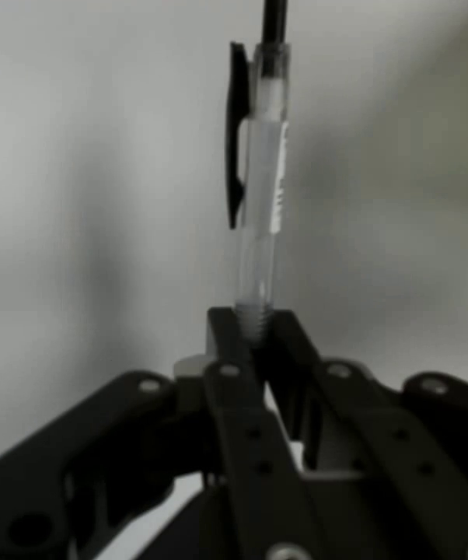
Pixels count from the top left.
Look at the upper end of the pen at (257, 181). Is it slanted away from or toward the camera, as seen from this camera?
toward
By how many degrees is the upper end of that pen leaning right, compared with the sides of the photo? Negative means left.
2
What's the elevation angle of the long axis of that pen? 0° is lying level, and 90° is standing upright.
0°
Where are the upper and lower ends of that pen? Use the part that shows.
(262, 0) and (252, 344)
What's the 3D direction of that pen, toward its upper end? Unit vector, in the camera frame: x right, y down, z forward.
x=0.01, y=-0.94, z=-0.35
